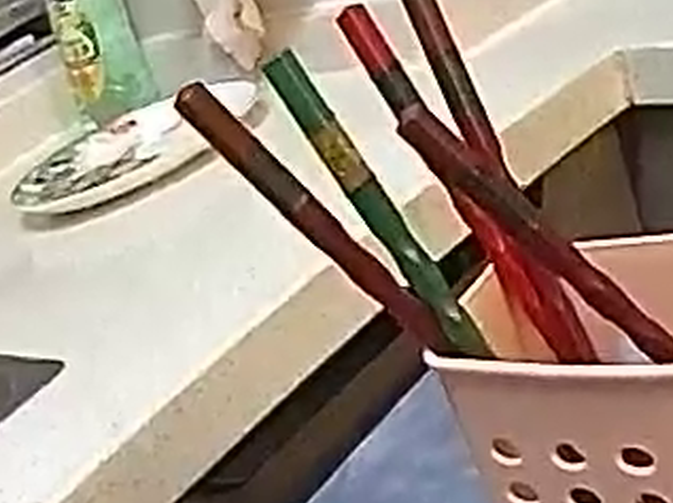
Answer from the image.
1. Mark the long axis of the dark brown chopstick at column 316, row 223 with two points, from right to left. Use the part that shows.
column 455, row 355 and column 180, row 90
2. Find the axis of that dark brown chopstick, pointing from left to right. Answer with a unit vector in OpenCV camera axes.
(0.69, 0.63, 0.36)
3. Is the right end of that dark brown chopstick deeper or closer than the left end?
deeper
